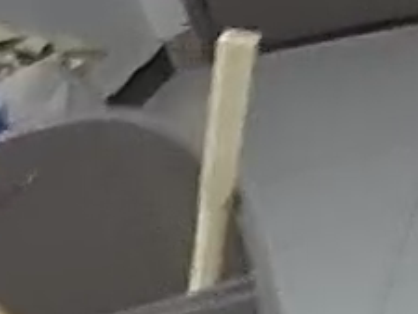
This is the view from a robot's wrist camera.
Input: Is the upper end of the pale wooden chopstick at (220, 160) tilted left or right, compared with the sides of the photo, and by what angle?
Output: 8 degrees right
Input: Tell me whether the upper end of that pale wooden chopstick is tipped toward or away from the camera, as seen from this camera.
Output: toward the camera
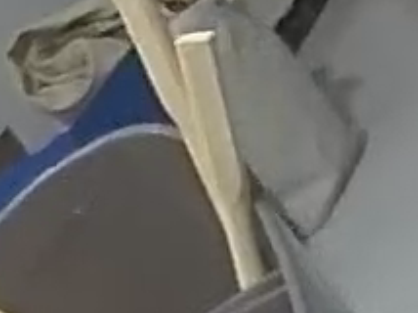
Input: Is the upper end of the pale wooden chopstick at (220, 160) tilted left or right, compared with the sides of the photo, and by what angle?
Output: 15 degrees left
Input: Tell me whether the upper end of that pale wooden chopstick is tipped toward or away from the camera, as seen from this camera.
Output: toward the camera
